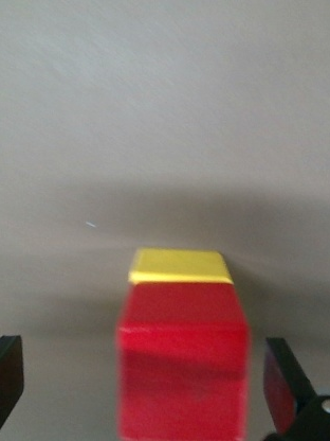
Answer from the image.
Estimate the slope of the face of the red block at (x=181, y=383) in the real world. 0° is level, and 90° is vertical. 1 deg
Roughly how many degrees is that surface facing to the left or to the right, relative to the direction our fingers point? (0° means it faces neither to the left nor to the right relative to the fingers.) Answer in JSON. {"direction": "none", "degrees": 0}
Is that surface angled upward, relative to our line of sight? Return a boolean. False
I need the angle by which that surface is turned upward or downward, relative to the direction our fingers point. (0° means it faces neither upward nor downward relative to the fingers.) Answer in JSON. {"direction": "down", "degrees": 4}
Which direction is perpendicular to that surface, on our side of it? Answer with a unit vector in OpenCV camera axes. [-0.01, 0.23, -0.97]
